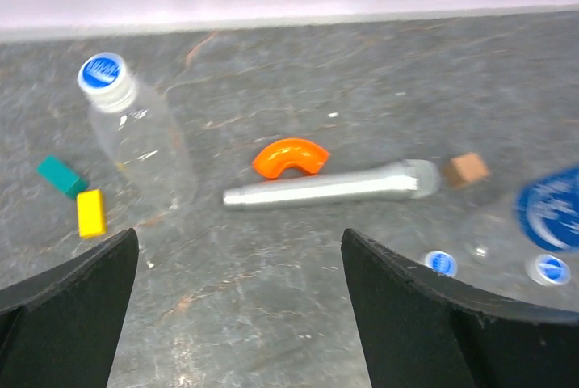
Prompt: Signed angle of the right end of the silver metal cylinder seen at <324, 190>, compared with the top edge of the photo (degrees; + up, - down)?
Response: 6

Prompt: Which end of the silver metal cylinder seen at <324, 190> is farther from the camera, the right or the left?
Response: right

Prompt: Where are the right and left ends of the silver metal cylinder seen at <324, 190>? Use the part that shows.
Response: <439, 178> and <223, 200>

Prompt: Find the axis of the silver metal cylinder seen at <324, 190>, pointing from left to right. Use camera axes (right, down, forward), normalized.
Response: (0.99, -0.10, 0.08)

